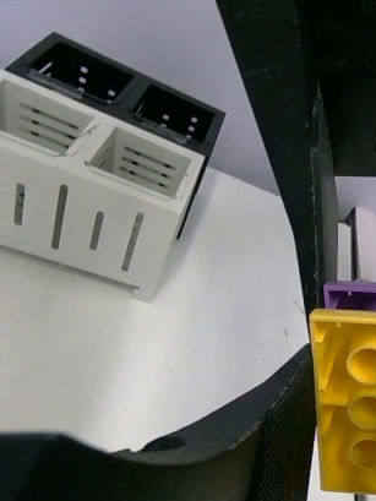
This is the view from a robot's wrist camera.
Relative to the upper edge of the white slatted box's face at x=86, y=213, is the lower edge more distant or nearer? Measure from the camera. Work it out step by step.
Normal (right, down, forward): x=-0.21, y=0.63, z=-0.75
Result: More distant.
